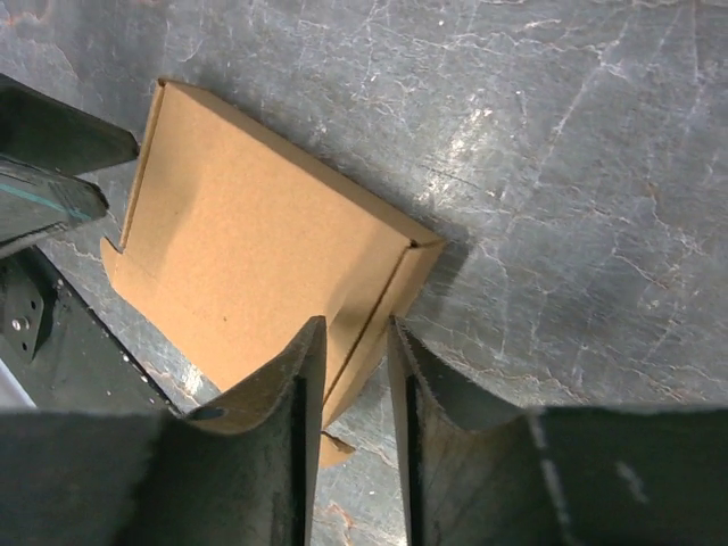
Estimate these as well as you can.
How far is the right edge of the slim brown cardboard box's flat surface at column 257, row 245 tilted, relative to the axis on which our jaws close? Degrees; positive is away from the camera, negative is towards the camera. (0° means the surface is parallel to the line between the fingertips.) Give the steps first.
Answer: Normal (right, down, forward): [-0.49, 0.17, -0.86]
Line between the fingertips: [1.00, -0.01, 0.01]
Result: -30
